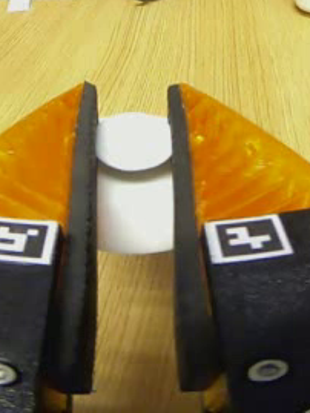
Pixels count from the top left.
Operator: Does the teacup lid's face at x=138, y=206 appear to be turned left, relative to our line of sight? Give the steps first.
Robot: Normal (right, down, forward): x=-0.10, y=-0.56, z=-0.82
Result: yes
